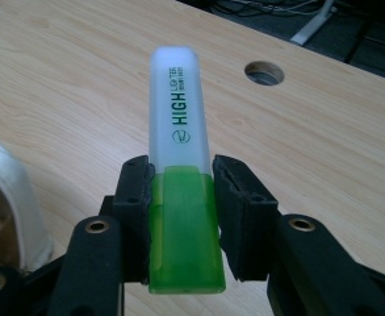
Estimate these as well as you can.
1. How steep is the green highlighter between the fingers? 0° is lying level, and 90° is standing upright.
3 degrees
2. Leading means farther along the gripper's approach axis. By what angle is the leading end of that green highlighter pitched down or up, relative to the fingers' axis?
40 degrees up
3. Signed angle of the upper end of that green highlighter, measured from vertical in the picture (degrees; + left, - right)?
2
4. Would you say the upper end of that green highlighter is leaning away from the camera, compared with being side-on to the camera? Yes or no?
Yes
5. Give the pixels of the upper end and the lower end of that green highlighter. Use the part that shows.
<175, 45> and <183, 293>
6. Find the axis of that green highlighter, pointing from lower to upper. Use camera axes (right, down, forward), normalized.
(-0.05, -0.85, 0.53)
